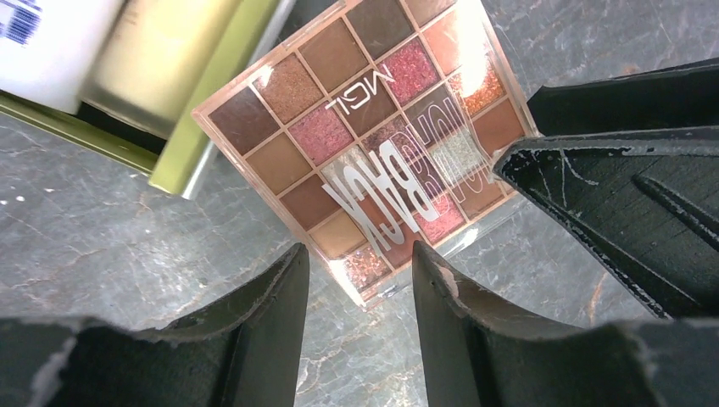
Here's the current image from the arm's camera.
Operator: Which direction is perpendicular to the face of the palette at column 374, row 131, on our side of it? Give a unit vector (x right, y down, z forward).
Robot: x=0.14, y=0.36, z=-0.92
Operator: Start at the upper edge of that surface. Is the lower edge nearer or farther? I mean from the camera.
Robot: Farther.
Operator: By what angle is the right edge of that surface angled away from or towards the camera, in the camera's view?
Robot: Away by 11°.
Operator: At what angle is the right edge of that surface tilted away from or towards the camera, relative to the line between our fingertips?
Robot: Away by 9°.
